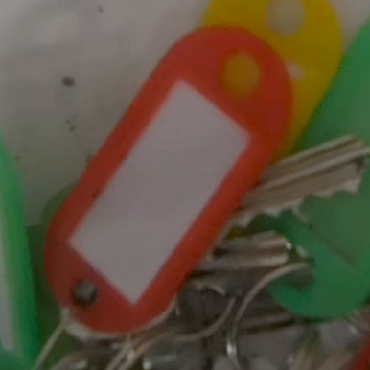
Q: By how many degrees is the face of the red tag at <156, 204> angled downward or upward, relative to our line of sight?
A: 10 degrees down
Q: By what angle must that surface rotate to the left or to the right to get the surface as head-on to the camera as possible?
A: Turn it 14 degrees right
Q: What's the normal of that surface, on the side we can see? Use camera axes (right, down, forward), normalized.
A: [-0.20, 0.14, -0.97]
